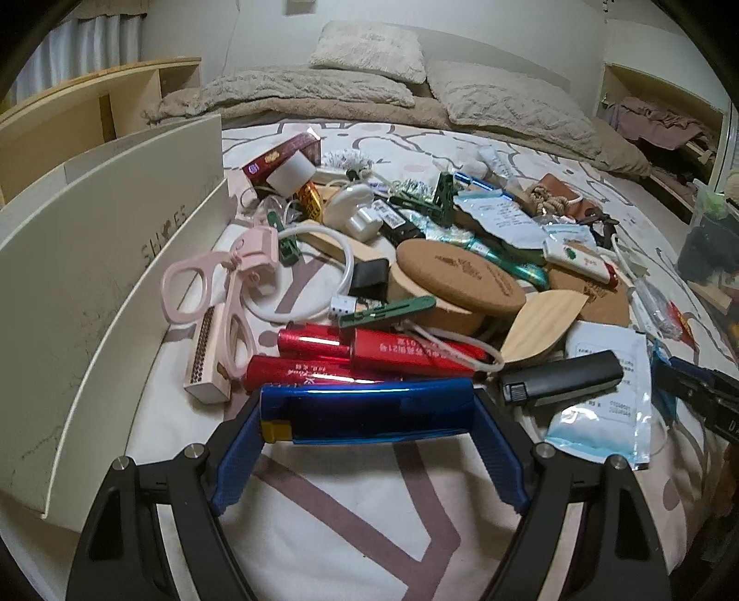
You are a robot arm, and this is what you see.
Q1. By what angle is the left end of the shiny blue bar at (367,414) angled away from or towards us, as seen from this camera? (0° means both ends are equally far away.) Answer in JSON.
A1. {"direction": "towards", "degrees": 5}

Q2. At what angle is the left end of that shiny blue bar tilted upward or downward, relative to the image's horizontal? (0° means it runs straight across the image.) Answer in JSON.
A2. {"direction": "down", "degrees": 2}

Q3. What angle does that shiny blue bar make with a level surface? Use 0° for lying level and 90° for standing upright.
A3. 0°

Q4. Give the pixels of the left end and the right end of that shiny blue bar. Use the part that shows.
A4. (260,413) and (475,405)

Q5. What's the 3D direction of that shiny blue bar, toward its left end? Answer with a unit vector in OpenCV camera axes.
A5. (-1.00, 0.00, -0.08)

